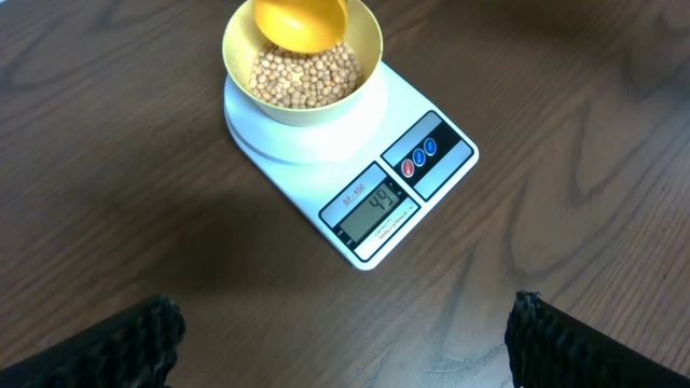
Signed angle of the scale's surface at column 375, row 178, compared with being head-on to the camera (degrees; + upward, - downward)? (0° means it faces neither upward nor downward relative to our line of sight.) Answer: 18
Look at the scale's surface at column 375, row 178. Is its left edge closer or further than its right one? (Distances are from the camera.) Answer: closer
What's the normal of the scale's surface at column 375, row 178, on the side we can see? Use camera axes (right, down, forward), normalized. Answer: [0.08, -0.25, -0.96]
